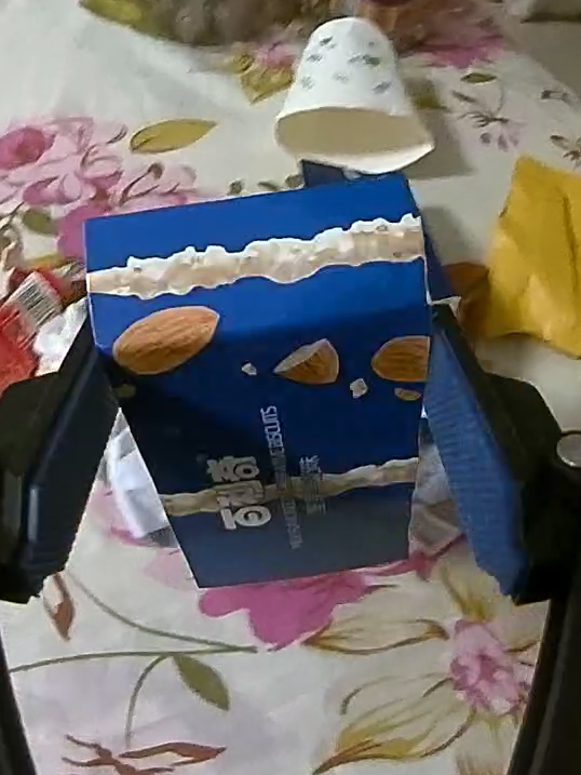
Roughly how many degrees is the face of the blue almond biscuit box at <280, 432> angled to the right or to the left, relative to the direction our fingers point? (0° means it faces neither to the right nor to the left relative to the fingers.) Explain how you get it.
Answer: Normal (right, down, forward): [0.11, 0.72, -0.68]
Fingers: [-0.03, -0.57, 0.82]
Result: Right by 5 degrees
